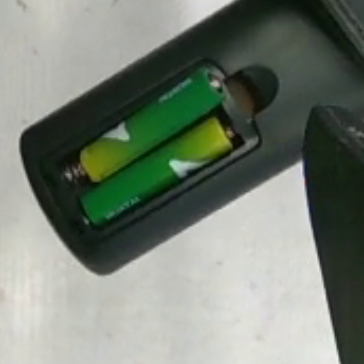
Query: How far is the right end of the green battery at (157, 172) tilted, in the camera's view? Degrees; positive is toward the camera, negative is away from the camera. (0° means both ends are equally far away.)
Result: 6
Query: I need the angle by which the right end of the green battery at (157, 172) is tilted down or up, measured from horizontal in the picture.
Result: Up by 31 degrees.
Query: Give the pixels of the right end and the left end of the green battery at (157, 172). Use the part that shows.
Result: (229, 129) and (84, 215)
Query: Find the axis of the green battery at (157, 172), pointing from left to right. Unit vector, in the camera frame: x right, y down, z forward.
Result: (0.86, -0.50, -0.08)
